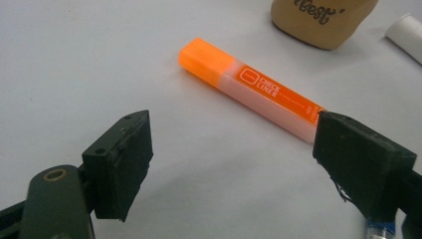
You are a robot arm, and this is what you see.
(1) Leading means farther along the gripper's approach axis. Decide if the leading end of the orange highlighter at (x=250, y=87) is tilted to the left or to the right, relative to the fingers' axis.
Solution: Left
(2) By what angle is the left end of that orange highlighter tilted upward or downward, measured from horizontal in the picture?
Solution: 31° up
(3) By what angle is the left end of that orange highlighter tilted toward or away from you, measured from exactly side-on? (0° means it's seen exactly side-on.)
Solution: 7° away
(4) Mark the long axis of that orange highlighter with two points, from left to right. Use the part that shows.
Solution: (x=183, y=47) and (x=322, y=130)
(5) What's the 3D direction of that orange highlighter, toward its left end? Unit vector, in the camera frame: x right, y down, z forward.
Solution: [-0.82, -0.54, 0.19]
